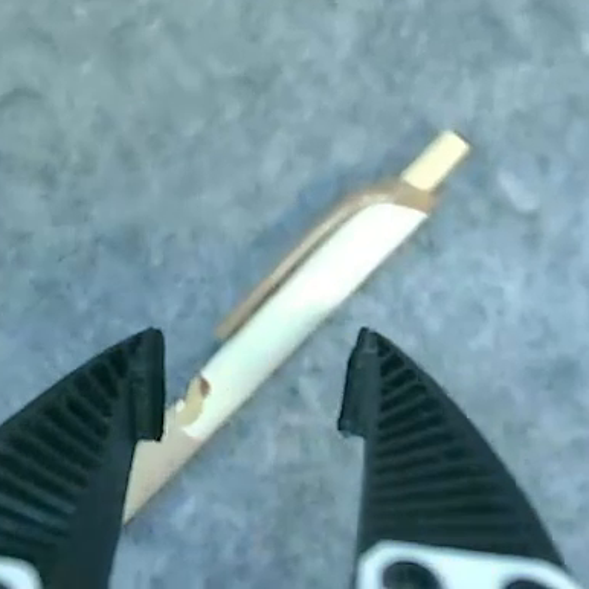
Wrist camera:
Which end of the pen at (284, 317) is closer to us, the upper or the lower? The upper end
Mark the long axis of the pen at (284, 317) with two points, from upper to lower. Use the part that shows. (453, 130) and (112, 509)
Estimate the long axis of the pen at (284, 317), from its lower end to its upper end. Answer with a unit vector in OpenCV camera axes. (0.63, -0.71, -0.32)
